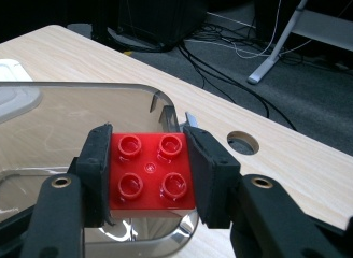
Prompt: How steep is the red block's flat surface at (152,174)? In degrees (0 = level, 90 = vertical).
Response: 18°

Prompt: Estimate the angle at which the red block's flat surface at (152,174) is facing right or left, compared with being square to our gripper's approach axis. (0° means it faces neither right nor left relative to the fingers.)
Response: 2° left

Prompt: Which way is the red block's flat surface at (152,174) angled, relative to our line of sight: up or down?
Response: up

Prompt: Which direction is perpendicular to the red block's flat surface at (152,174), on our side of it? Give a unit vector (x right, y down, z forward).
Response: [0.17, -0.44, -0.88]

